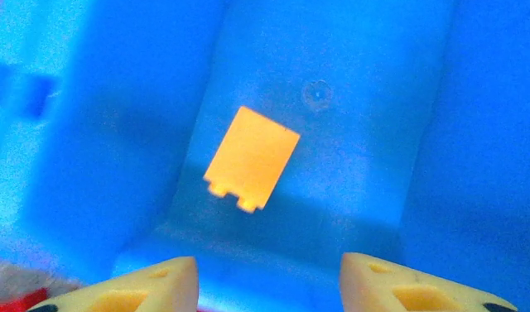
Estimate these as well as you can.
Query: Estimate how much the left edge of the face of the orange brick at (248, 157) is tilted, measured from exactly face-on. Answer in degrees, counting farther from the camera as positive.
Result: 4
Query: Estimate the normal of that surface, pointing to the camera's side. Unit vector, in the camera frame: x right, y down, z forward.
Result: (-0.02, -0.03, -1.00)
